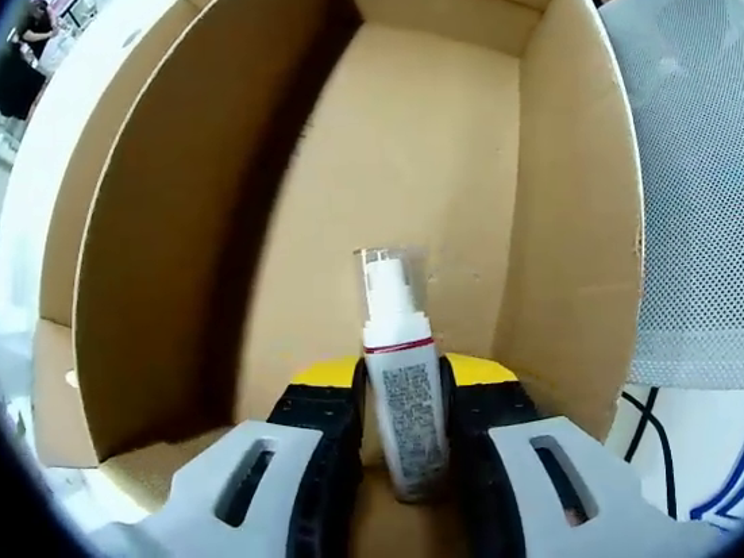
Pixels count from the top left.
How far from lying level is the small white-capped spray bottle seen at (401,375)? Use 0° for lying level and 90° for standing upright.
9°
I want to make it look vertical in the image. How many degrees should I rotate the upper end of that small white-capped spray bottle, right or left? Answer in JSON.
{"turn": "right", "degrees": 9}
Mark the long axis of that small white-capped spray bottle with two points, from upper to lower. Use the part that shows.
(383,246) and (423,500)
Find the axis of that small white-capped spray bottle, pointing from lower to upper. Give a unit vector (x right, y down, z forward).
(-0.11, -0.97, 0.20)
